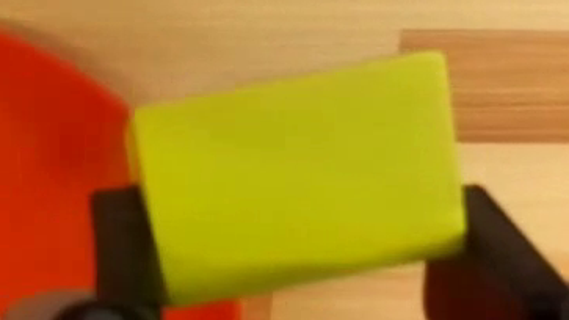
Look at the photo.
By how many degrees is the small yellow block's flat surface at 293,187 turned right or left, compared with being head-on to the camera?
11 degrees right
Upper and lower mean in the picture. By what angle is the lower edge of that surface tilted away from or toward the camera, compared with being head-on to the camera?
6 degrees toward
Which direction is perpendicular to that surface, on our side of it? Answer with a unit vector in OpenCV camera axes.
[0.19, -0.12, -0.97]
